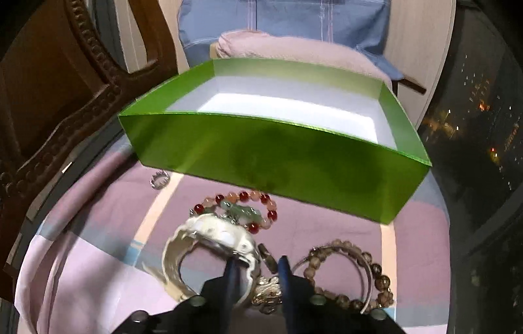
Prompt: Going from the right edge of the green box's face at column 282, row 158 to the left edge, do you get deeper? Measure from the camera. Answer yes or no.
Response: yes

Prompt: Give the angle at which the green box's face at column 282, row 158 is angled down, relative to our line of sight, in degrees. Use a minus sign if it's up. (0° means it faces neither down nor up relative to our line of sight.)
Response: 40

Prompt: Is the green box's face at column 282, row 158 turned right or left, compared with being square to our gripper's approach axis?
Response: left

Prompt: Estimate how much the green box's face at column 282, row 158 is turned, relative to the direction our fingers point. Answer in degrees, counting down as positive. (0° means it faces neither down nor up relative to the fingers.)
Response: 42

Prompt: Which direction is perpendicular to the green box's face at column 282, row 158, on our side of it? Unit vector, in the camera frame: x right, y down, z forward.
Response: x=-0.31, y=0.65, z=-0.69

